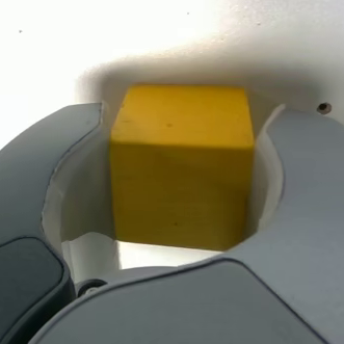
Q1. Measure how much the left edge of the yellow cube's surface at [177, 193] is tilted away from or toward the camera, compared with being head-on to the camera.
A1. away by 3°

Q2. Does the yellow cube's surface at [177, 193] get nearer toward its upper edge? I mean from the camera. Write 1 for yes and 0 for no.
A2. 1

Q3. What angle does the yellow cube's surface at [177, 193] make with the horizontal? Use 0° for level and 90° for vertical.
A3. 9°

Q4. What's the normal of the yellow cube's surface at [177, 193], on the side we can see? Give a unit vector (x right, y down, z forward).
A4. (-0.05, 0.45, -0.89)

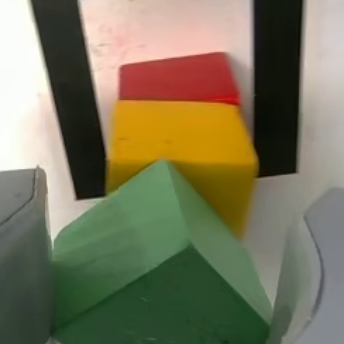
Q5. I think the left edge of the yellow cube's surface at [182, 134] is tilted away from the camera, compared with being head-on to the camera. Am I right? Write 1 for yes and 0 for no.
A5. 0

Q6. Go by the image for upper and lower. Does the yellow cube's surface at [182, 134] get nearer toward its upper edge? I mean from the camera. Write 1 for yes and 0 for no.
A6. 0

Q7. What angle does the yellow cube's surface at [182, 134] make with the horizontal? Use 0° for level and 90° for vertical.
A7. 89°

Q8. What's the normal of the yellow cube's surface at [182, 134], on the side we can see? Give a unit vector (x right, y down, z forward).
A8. (0.08, -0.86, -0.50)

